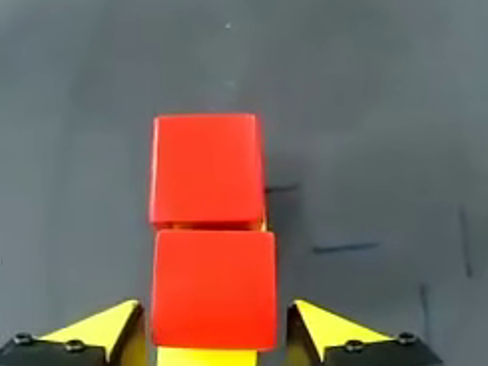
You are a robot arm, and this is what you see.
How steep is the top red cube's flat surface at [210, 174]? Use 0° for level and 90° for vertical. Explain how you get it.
Normal (right, down, forward): [0.00, -0.32, -0.95]
Up: [0.00, -0.32, -0.95]
Result: 0°

